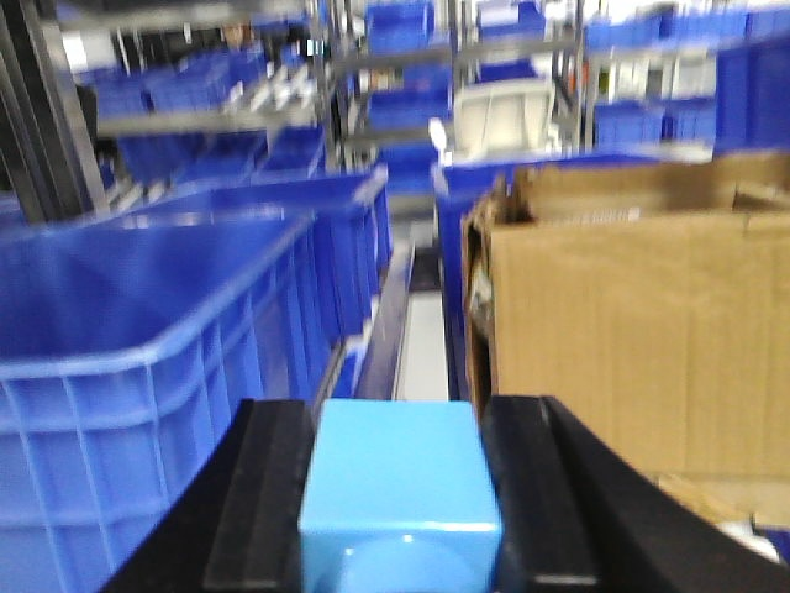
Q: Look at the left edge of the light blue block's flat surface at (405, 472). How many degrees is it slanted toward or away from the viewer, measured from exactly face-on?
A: toward the viewer by 5°
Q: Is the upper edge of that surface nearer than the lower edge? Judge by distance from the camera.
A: nope
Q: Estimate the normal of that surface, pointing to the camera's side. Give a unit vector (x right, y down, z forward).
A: [0.05, -0.92, -0.39]
